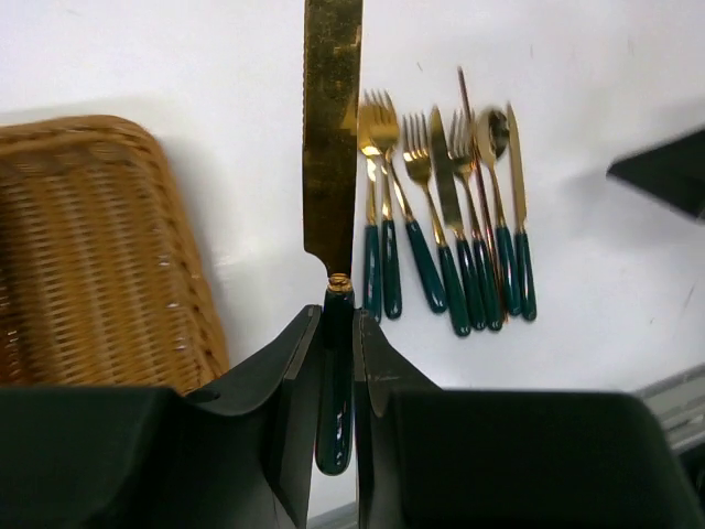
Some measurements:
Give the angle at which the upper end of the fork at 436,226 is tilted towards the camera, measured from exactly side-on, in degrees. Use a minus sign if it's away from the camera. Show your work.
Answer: Ends: upper 406,115; lower 466,335
Axis, lower to upper (right, down, forward): (-0.26, -0.96, 0.01)
Result: -2
